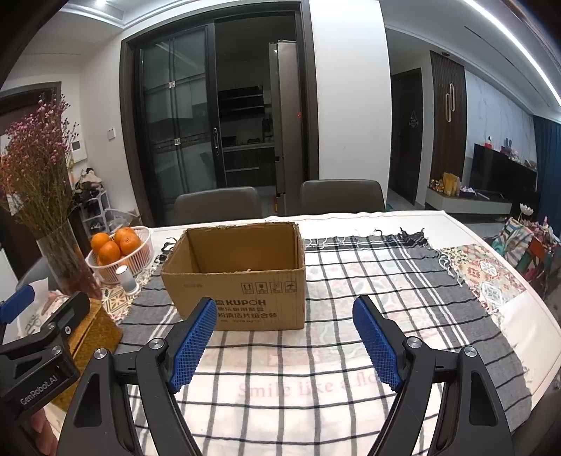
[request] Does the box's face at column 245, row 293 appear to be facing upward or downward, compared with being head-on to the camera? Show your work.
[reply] Normal (right, down, forward): x=0.00, y=0.49, z=-0.87
Result: downward
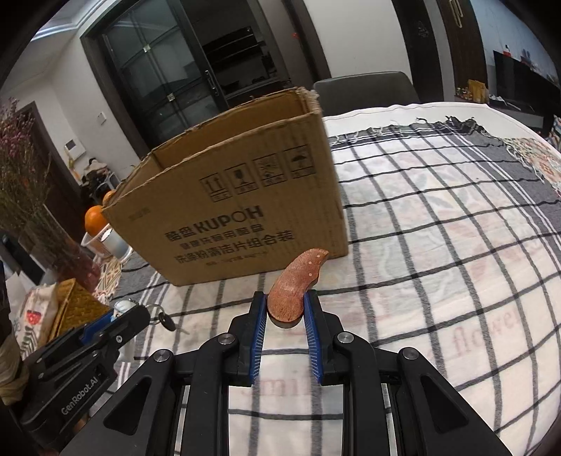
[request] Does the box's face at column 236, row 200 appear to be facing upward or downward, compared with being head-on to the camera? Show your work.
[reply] Normal (right, down, forward): x=-0.01, y=0.71, z=-0.70
Result: downward
